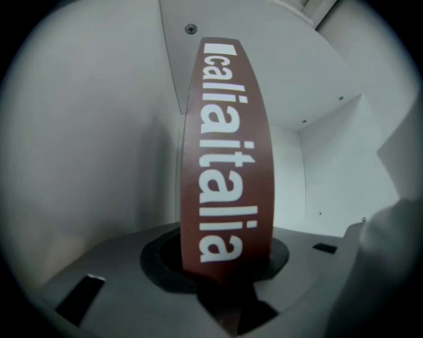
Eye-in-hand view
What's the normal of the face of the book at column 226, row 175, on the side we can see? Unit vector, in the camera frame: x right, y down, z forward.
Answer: x=0.06, y=-0.14, z=-0.99
